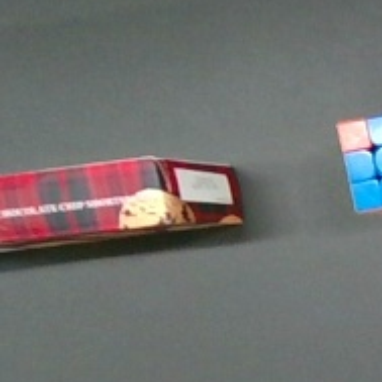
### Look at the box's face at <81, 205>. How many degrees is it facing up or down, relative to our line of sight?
down by 4 degrees

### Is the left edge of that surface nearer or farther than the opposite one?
farther

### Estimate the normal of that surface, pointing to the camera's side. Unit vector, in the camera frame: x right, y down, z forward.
x=-0.50, y=0.03, z=-0.87

